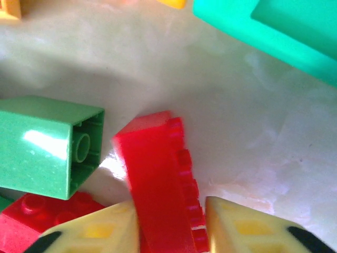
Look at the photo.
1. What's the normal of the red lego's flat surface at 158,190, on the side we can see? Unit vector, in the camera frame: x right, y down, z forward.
(-0.03, 0.25, -0.97)
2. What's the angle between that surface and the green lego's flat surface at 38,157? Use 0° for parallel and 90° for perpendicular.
2 deg
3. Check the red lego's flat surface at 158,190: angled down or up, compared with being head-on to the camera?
down
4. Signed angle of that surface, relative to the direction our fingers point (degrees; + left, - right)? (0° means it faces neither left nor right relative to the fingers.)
1
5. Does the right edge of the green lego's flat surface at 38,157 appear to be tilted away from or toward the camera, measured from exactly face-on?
toward
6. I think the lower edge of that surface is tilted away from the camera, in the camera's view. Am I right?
yes
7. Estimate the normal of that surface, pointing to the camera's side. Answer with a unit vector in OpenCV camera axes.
(-0.07, 0.25, -0.97)
